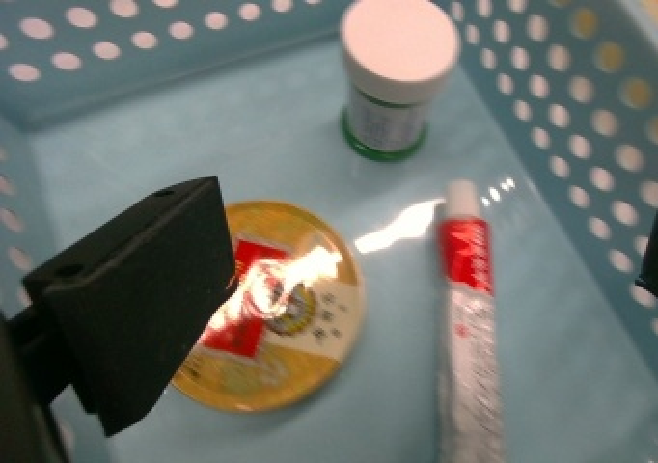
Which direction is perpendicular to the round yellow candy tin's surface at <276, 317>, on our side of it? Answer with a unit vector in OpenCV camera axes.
x=-0.06, y=-0.28, z=-0.96
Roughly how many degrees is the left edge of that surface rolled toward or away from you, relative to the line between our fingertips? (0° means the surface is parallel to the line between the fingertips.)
7° toward
